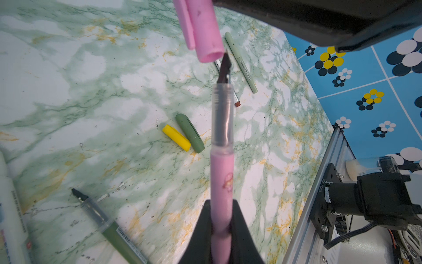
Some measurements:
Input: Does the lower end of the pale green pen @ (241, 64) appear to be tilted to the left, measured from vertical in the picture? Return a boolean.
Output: false
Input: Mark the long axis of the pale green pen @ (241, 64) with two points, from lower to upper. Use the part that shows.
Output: (256, 92) and (225, 32)
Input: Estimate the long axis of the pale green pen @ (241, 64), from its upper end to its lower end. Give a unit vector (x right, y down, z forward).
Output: x=0.48, y=0.87, z=0.05
